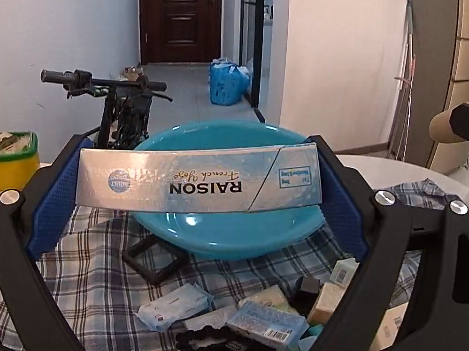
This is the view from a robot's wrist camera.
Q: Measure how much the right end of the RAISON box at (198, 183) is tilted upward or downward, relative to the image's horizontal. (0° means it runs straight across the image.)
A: 0°.
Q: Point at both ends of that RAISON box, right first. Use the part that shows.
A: (321, 175) and (75, 176)
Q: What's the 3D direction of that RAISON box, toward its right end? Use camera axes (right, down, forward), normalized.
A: x=1.00, y=-0.03, z=0.05
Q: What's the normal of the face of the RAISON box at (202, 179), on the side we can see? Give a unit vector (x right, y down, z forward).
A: x=0.05, y=-0.05, z=-1.00
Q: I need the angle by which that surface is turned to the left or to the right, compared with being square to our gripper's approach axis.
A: To the left by 7°.
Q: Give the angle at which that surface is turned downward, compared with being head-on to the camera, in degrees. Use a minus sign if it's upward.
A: -2
